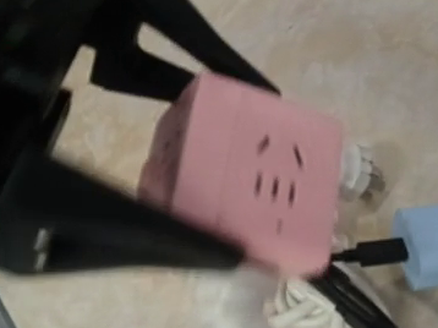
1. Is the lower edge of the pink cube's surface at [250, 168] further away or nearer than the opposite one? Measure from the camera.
Nearer.
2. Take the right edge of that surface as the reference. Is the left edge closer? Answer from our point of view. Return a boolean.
True
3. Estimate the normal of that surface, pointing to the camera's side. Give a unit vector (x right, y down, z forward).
x=0.32, y=-0.32, z=-0.89
